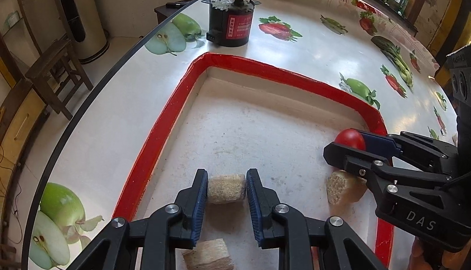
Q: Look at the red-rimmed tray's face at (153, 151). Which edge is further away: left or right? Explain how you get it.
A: Normal (right, down, forward): (0.96, 0.14, -0.25)
Result: The right edge.
